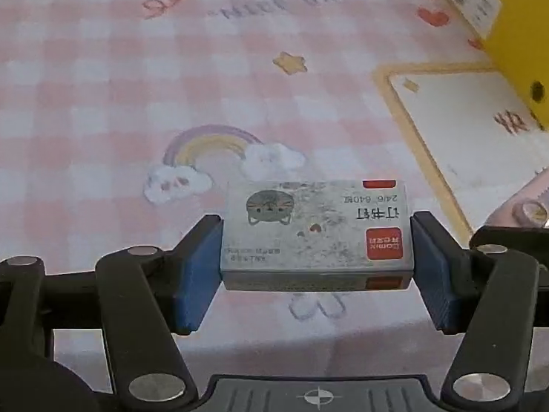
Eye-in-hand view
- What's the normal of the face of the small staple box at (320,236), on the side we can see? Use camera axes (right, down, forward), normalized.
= x=-0.08, y=-0.54, z=-0.84
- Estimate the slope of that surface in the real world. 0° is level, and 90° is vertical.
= 14°
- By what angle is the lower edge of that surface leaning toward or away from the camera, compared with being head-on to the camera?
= 29° toward the camera
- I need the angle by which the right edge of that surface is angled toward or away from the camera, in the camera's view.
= 1° toward the camera
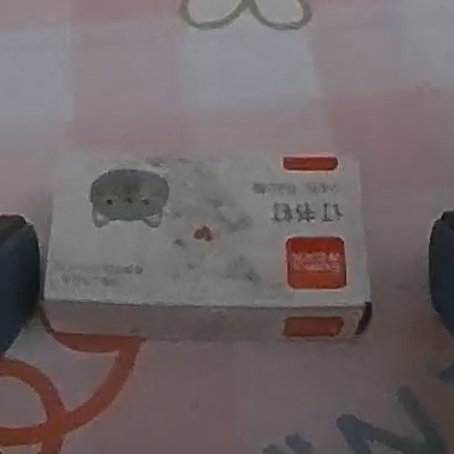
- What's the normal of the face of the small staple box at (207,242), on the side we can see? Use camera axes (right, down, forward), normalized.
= x=-0.01, y=-0.41, z=-0.91
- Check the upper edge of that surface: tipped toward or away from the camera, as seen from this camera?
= Away from the camera
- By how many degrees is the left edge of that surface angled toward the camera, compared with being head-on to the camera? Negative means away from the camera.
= -2
